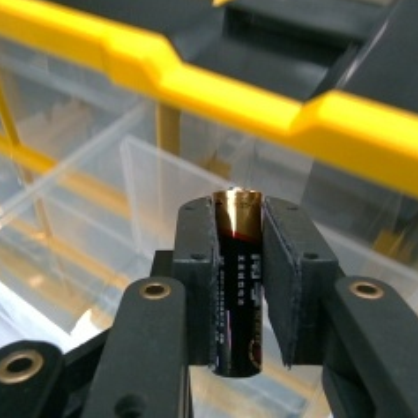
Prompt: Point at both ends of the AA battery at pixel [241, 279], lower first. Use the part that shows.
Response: [240, 377] and [241, 189]

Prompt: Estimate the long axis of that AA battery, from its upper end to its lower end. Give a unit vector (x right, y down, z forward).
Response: x=-0.03, y=0.97, z=-0.25

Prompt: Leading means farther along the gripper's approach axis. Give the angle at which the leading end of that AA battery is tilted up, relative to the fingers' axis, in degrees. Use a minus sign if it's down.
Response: 57

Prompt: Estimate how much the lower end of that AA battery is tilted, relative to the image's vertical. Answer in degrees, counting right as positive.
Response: 0

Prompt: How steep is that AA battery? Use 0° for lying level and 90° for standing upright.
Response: 30°.

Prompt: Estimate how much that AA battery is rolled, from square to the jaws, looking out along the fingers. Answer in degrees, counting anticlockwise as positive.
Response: -2

